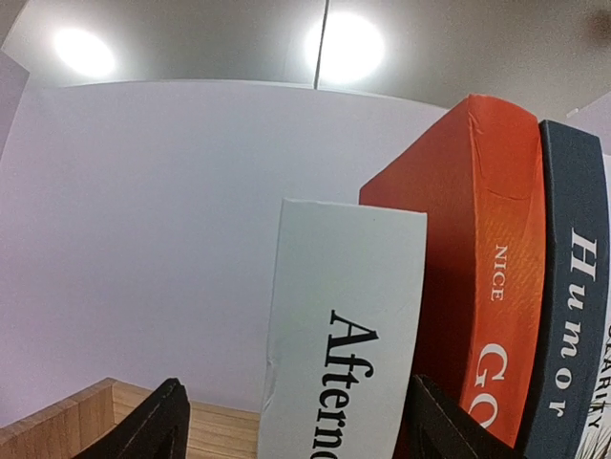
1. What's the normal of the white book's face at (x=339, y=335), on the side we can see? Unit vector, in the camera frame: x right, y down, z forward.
[0.02, -0.09, -1.00]
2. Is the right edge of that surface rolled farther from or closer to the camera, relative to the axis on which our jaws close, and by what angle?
0°
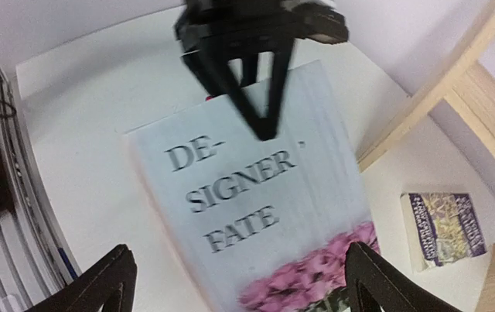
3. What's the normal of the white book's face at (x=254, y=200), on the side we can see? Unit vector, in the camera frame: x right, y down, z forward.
[0.28, 0.04, -0.96]
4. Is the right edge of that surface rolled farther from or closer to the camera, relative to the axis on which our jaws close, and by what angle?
15° farther from the camera
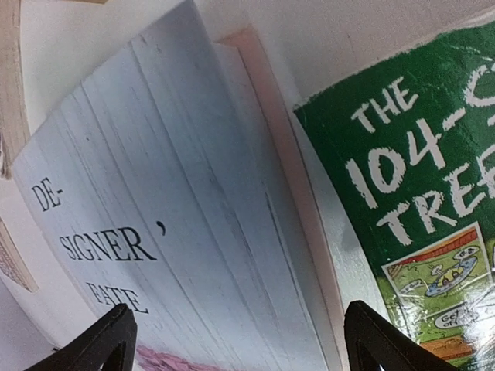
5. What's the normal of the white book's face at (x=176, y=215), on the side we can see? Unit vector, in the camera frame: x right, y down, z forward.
[-0.35, 0.39, -0.85]
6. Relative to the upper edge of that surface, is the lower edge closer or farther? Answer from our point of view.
Farther
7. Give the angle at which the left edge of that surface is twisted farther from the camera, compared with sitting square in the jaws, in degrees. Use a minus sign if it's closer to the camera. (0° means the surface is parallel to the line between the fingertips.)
22
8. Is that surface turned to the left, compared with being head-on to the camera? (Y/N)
Y
